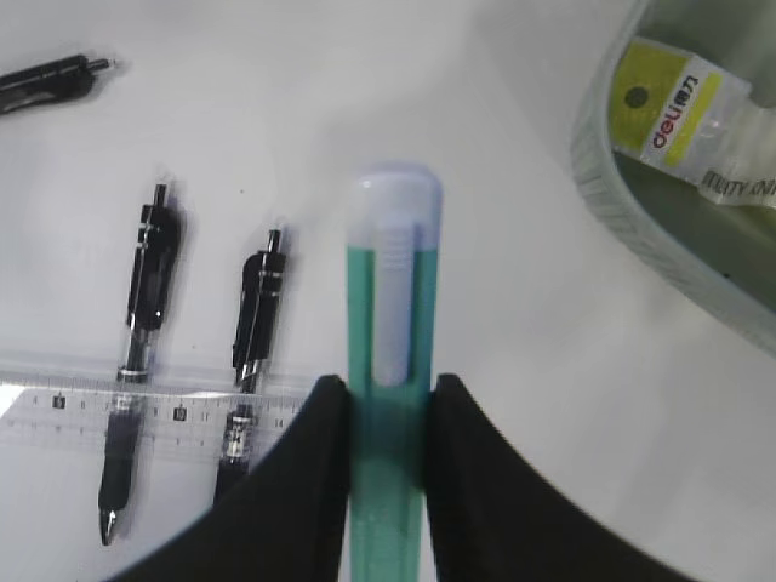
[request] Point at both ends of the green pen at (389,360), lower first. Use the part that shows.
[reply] (385,581) and (393,164)
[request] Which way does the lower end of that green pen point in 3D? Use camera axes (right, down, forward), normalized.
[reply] [-0.02, 0.93, 0.38]
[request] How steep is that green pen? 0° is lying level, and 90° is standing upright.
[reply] 18°.
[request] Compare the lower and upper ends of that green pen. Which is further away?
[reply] Lower.
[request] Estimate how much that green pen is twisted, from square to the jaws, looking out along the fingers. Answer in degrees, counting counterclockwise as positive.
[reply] -1
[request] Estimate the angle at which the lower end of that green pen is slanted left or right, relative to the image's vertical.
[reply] Left by 1°.
